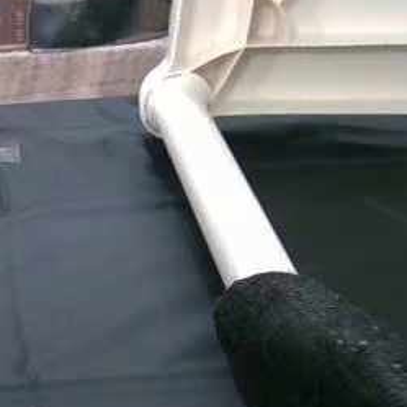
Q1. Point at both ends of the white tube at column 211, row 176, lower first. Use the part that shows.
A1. column 260, row 285 and column 162, row 67

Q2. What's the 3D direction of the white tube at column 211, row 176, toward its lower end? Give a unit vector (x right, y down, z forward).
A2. x=0.23, y=0.56, z=-0.79

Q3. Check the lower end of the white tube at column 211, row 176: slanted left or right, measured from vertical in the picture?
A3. right

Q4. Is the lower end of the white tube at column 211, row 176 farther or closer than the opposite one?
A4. closer

